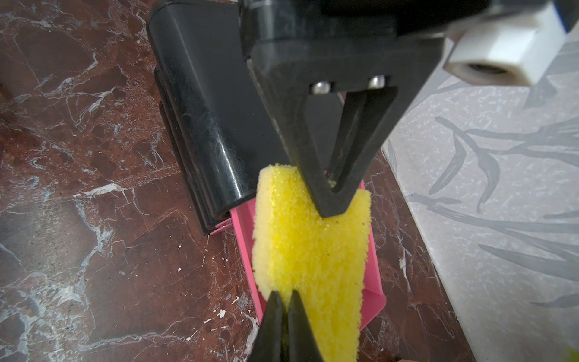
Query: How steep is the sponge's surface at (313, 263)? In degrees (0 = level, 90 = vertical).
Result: 12°
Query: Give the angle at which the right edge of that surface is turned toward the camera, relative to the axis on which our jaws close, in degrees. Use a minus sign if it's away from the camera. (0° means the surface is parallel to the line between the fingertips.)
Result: -31
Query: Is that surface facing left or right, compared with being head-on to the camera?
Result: right
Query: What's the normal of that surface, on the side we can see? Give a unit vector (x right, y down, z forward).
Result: [0.55, -0.16, -0.82]
